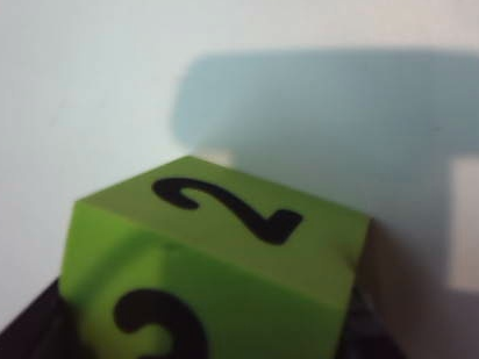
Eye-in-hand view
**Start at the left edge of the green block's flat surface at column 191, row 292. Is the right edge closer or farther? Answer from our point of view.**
closer

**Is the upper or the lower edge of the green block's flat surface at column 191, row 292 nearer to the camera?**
upper

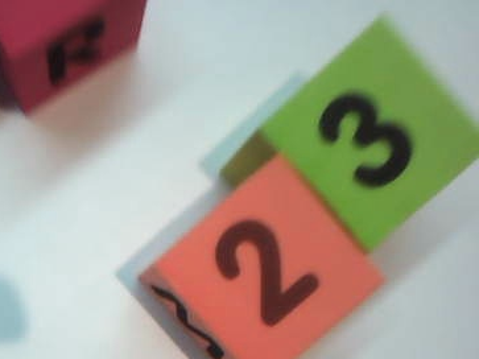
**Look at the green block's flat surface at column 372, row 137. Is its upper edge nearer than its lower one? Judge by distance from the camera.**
nope

